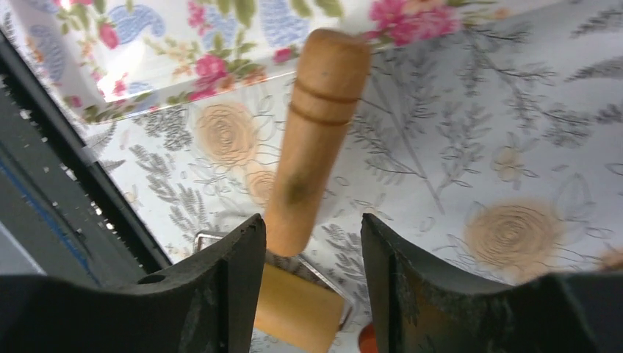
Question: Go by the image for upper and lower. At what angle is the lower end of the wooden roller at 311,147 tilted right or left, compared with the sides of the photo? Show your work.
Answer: Ends: lower 280,255; upper 343,33
Result: 16° left

